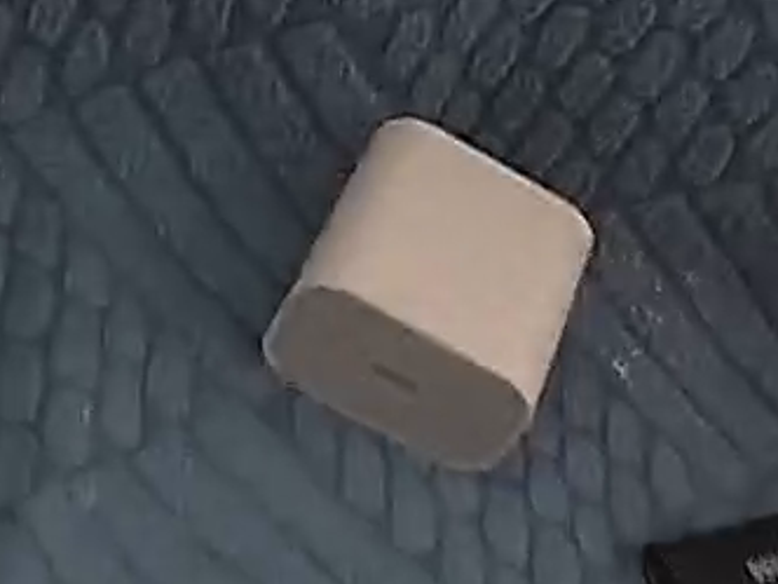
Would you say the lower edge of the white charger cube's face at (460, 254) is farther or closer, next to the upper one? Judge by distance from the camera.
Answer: Closer
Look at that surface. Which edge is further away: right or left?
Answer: The right edge
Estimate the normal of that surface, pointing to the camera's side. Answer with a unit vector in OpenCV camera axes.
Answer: [0.40, -0.47, -0.79]
